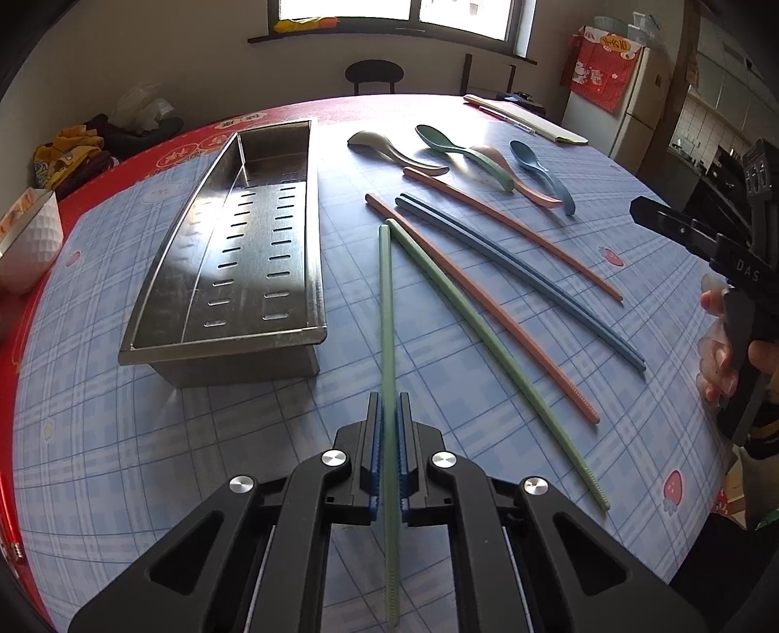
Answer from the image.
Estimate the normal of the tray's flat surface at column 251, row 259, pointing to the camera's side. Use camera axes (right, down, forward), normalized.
x=0.07, y=-0.60, z=-0.80

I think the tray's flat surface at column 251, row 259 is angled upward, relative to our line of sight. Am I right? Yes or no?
yes

